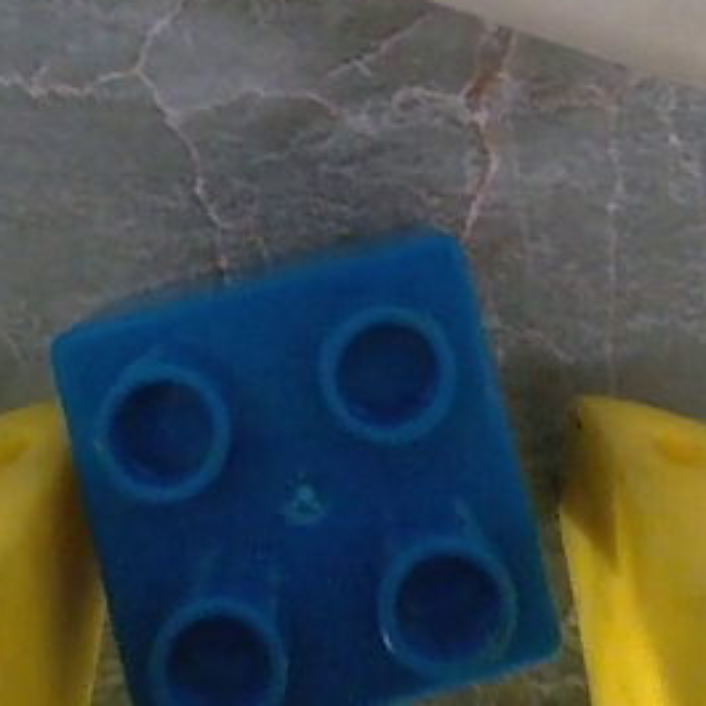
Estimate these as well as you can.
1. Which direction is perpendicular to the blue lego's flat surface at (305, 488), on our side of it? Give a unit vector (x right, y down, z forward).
[0.01, 0.20, -0.98]
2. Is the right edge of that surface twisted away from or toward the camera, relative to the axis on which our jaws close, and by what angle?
0 degrees
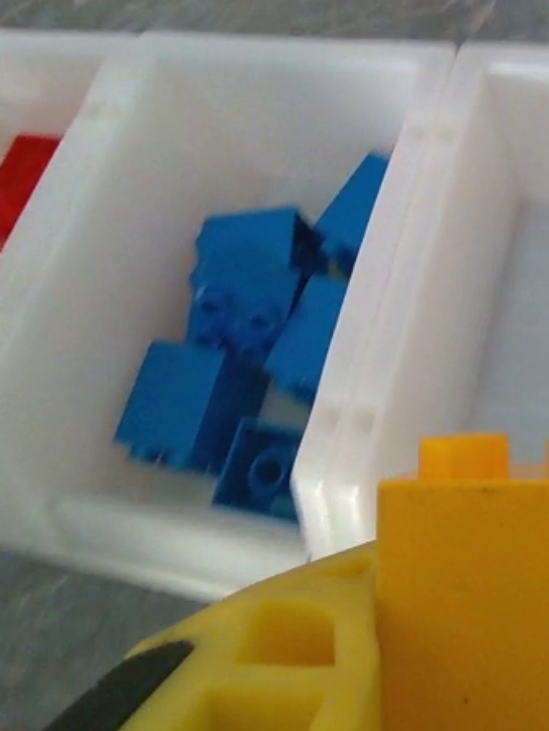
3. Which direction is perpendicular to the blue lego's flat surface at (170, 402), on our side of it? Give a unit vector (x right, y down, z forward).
[-0.47, -0.29, -0.83]
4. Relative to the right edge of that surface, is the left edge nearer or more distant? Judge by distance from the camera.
more distant
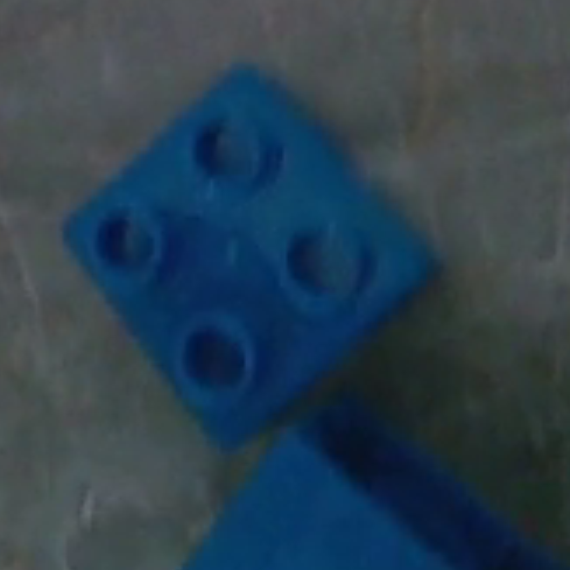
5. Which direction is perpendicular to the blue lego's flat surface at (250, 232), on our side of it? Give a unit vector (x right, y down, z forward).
[-0.24, 0.02, -0.97]
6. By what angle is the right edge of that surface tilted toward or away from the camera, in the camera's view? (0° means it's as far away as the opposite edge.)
15 degrees toward
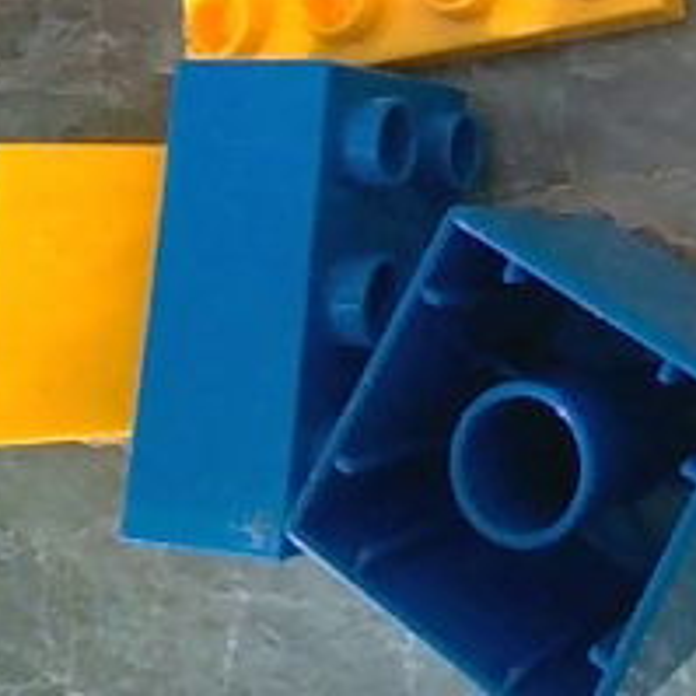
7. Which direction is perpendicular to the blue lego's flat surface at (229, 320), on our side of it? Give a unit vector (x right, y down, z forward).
[-0.50, 0.06, -0.86]
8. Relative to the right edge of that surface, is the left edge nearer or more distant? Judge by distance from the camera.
more distant
